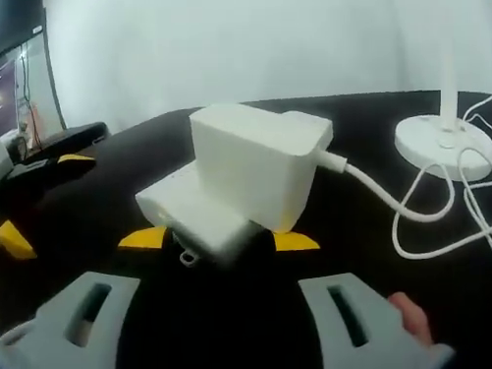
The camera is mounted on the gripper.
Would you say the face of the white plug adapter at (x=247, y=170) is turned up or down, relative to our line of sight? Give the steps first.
Normal (right, down, forward): x=-0.56, y=0.55, z=-0.62
Result: down
